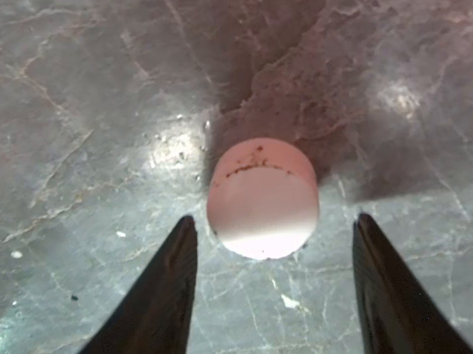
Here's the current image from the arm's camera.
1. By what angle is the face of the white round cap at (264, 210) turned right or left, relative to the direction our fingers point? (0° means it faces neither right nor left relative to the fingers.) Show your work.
Normal (right, down, forward): x=-0.07, y=0.55, z=-0.83
Fingers: x=0.07, y=-0.73, z=0.68
Result: right by 1 degree
